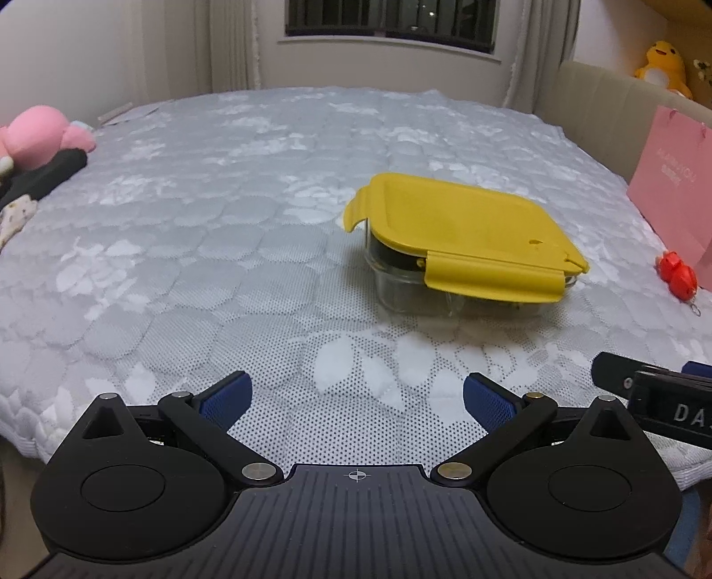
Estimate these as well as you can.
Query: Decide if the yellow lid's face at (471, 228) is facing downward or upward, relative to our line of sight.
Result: upward
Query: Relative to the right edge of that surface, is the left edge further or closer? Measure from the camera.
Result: closer
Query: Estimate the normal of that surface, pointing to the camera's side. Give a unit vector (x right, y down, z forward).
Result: [0.10, -0.73, -0.67]
